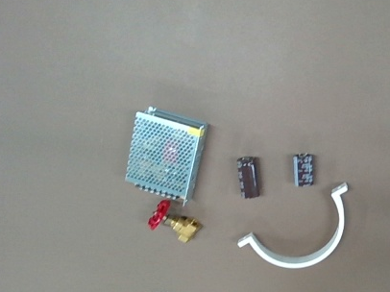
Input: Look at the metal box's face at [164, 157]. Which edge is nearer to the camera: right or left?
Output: The right edge
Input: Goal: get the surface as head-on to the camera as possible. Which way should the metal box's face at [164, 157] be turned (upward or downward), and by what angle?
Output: Turn it 12 degrees upward
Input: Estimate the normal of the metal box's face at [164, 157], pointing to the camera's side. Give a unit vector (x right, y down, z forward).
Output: [-0.36, 0.16, -0.92]
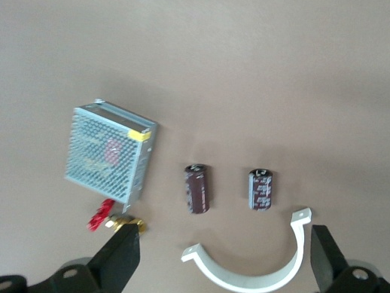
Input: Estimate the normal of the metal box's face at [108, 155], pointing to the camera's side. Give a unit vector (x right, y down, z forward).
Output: [-0.38, 0.31, -0.87]
